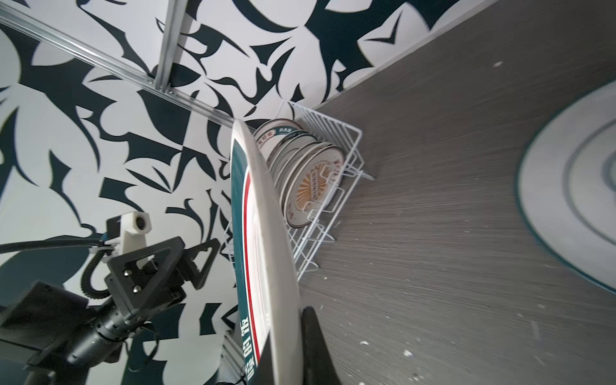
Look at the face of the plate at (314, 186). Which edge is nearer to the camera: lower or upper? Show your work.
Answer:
Normal (right, down, forward): [0.52, 0.48, -0.70]
Result: upper
